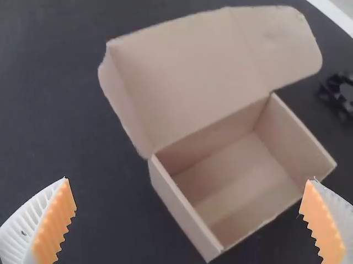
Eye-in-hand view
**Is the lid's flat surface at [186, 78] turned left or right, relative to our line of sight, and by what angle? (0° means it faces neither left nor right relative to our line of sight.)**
24° right

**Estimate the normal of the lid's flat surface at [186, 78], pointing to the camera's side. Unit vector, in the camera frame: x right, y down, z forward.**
(0.37, -0.03, -0.93)

